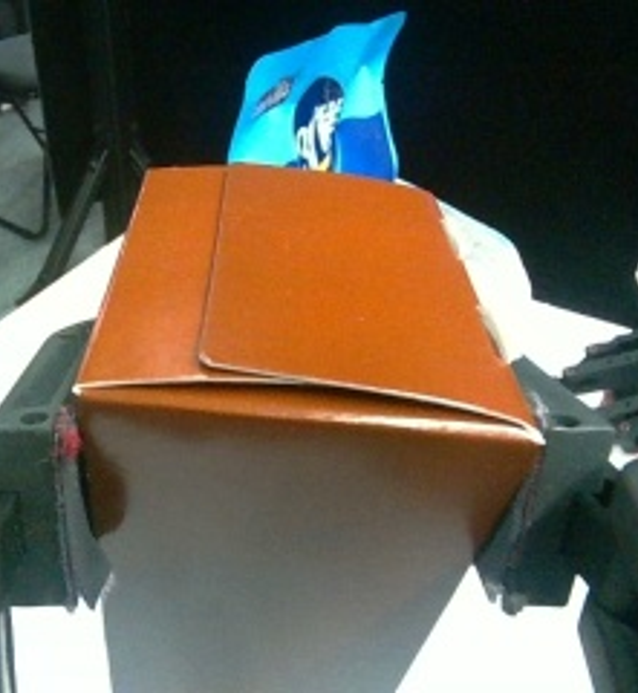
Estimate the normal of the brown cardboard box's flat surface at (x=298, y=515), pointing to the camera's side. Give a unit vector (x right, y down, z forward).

[0.08, 0.58, -0.81]

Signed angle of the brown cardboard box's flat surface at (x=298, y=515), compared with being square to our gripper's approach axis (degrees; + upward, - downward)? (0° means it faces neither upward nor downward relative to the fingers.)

-18

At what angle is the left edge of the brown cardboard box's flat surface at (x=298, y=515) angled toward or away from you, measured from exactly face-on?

4 degrees toward me

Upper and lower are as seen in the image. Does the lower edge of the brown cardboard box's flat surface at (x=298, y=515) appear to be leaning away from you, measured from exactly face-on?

yes

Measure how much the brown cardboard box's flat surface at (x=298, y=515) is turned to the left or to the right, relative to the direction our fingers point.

3 degrees to the left

